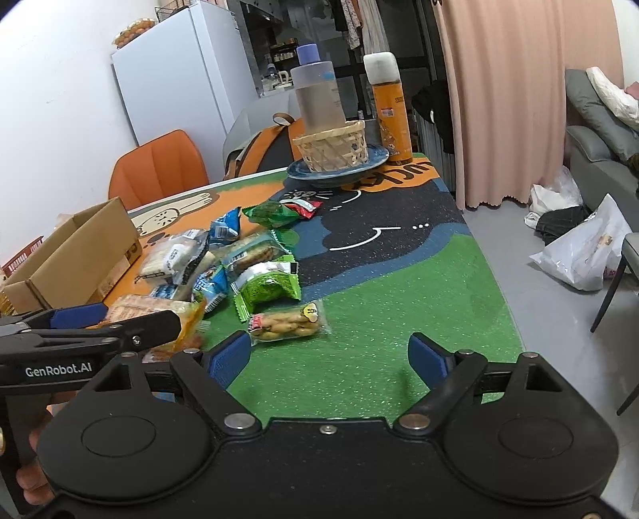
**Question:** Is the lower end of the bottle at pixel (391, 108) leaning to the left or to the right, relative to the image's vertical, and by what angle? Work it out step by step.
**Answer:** Ends: lower (401, 164); upper (378, 52)
Result: 12 degrees right

